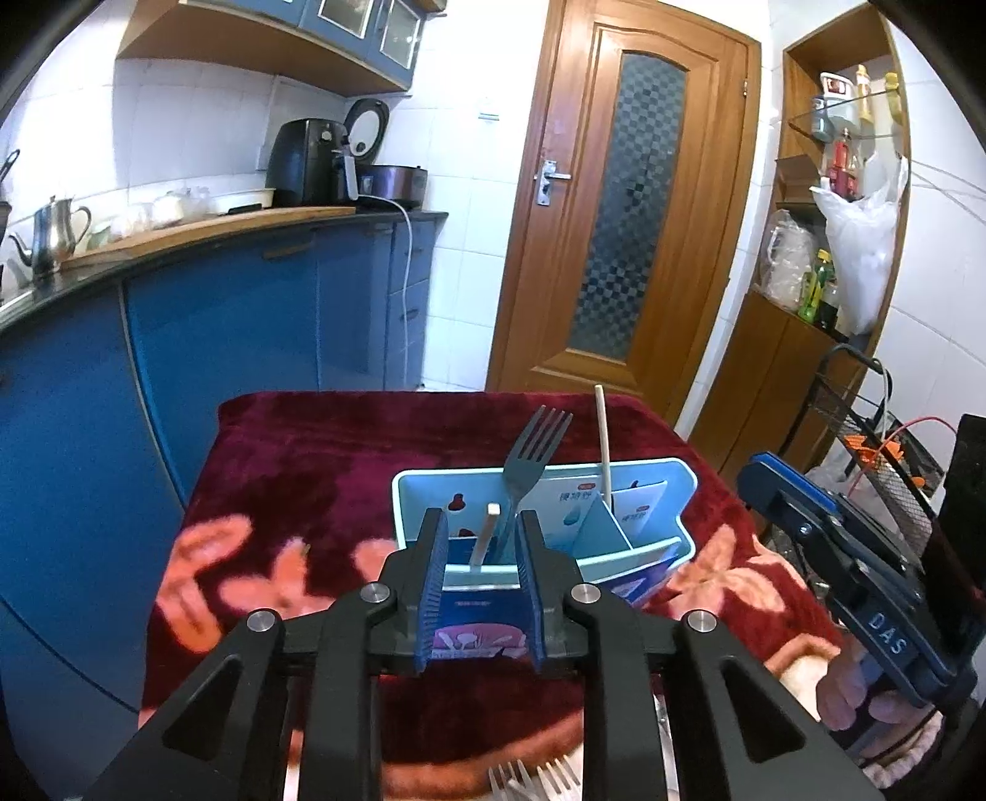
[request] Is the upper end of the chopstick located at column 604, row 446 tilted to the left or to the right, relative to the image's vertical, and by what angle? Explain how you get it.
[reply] Ends: upper column 598, row 384; lower column 608, row 509
Result: 4° left
